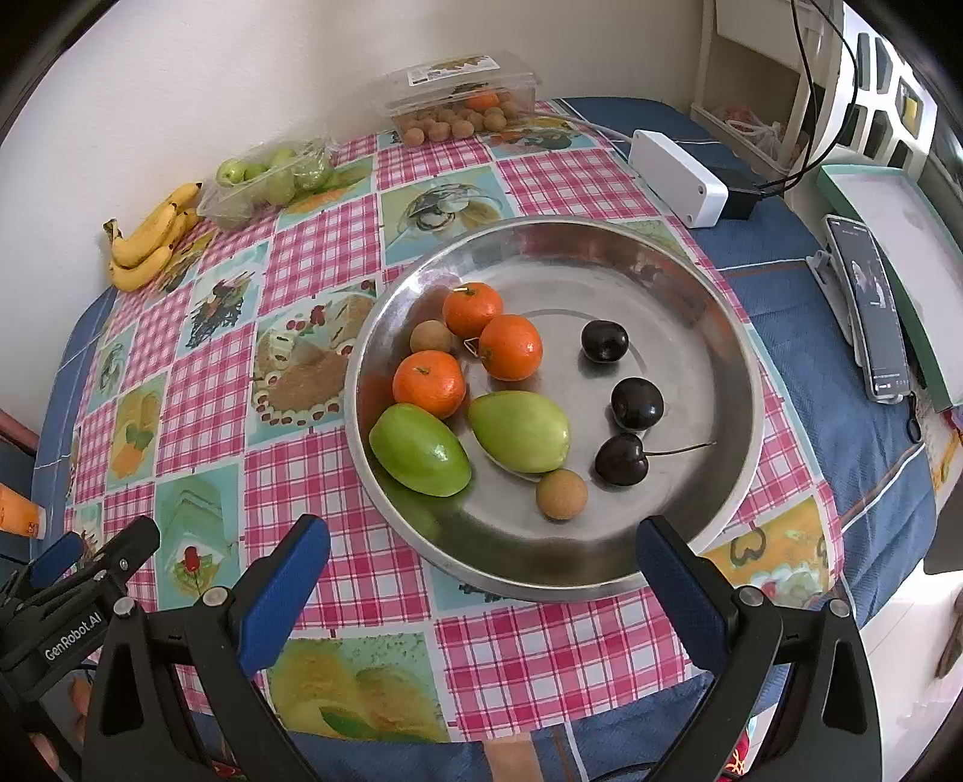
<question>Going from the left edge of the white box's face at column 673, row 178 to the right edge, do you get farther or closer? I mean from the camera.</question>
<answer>Closer</answer>
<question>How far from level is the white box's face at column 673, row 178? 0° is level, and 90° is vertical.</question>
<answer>83°</answer>
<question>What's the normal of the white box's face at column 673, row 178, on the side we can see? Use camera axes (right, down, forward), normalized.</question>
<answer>x=-0.97, y=0.24, z=-0.11</answer>
